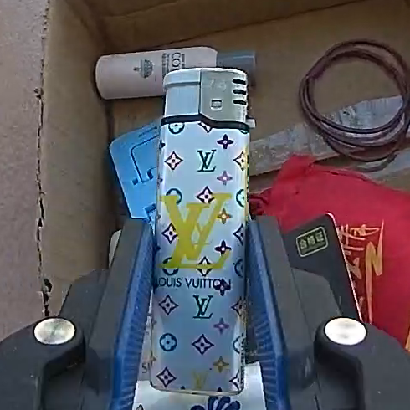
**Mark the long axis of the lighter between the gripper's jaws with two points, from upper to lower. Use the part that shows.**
204,68 and 198,391

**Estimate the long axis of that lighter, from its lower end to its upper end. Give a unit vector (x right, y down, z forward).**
[0.02, -0.99, 0.13]

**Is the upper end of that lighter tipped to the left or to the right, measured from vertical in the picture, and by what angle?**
1 degree right

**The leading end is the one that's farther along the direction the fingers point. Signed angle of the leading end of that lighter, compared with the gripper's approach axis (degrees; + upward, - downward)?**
56

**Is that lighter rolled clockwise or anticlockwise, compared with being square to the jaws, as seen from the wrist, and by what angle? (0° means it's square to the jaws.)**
1 degree clockwise

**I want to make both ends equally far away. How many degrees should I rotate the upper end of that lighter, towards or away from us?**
turn it 5 degrees towards us

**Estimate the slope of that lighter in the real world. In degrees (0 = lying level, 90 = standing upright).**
12 degrees

